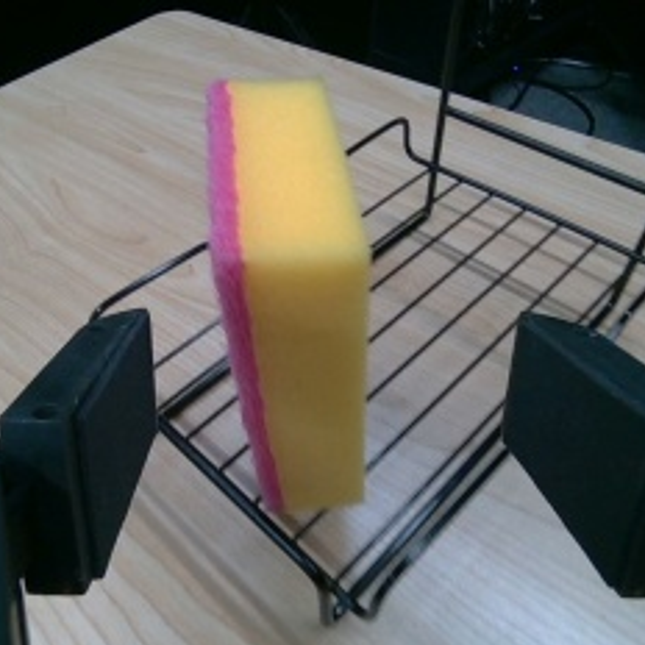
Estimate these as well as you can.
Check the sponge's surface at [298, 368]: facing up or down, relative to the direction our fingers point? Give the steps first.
Normal (right, down, forward): (0.07, 0.74, -0.67)
Fingers: (-0.07, -0.29, 0.95)
Result: Down.
